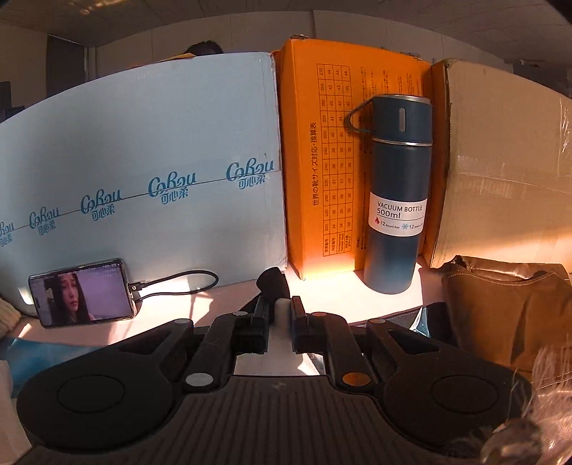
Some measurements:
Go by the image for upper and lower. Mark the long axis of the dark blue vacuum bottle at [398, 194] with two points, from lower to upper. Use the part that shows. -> [382, 293] and [404, 94]
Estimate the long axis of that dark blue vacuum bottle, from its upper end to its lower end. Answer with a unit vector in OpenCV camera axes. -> [0.04, 0.90, 0.44]
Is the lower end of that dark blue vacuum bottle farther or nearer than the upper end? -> Farther.
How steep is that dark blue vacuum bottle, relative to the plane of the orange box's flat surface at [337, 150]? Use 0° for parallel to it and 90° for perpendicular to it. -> 3°.
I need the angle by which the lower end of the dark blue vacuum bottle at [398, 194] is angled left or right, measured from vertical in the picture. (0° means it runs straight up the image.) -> 6° left.
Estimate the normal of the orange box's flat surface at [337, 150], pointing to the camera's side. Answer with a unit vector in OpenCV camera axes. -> [0.25, 0.37, -0.90]
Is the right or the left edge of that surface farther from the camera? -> The right edge.
